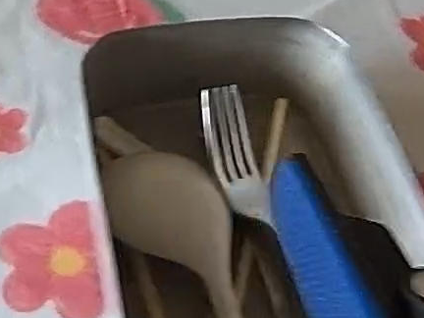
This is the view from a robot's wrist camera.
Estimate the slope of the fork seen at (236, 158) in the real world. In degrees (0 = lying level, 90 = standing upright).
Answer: 20°
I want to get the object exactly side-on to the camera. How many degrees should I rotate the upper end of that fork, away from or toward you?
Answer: Turn it toward me by 8°
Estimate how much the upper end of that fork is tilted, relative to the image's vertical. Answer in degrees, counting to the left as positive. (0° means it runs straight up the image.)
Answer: 18
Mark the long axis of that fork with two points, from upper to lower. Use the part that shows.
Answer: (211, 87) and (259, 229)
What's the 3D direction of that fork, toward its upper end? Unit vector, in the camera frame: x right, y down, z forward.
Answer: [-0.31, -0.94, 0.15]
